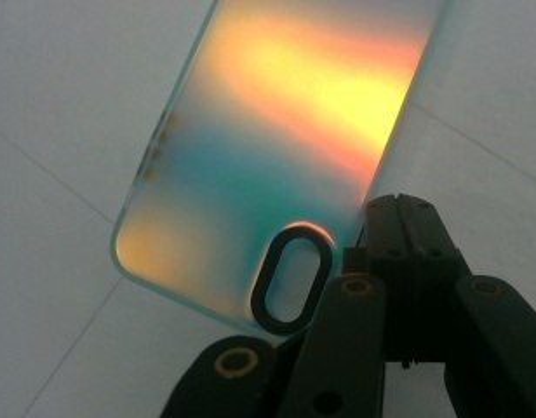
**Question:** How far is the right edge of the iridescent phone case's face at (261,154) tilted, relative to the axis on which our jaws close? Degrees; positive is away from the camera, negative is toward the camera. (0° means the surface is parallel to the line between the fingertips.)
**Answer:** -6

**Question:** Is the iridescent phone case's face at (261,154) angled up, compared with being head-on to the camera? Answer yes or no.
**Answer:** Yes

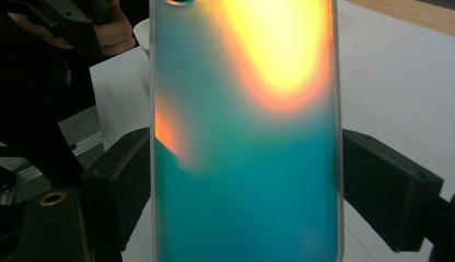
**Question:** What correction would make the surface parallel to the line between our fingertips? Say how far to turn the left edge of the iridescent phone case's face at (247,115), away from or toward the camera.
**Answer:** Turn it 3° away from the camera

